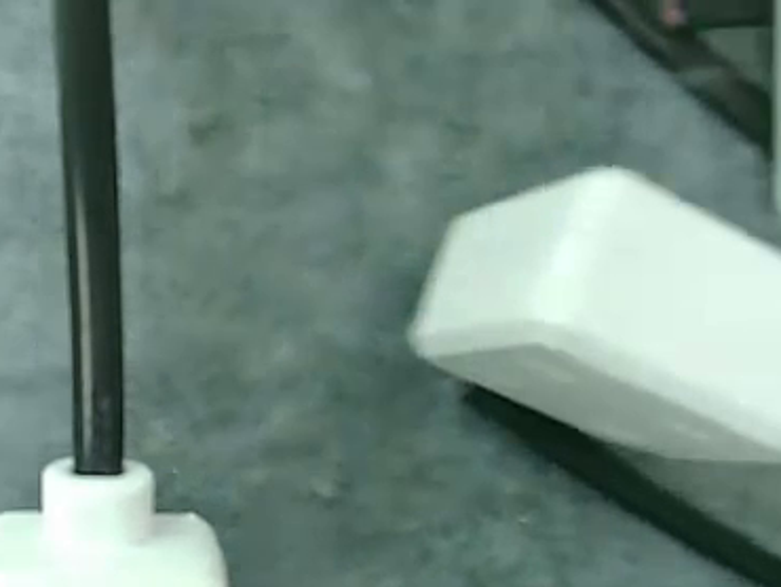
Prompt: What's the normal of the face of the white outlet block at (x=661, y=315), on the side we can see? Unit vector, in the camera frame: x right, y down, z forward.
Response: x=0.40, y=-0.01, z=-0.92

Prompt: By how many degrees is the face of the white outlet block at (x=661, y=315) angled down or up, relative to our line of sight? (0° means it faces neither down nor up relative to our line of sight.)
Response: 2 degrees down

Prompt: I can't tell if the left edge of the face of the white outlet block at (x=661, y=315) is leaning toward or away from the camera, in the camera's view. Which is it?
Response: toward

